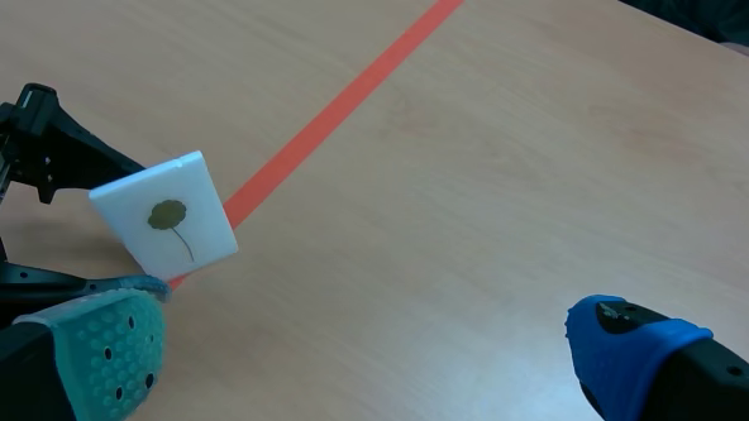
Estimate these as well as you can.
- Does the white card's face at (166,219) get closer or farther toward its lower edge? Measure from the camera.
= Farther
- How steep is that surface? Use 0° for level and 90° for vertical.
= 83 deg
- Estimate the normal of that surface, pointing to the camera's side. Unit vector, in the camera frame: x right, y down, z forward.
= [0.35, 0.67, -0.66]
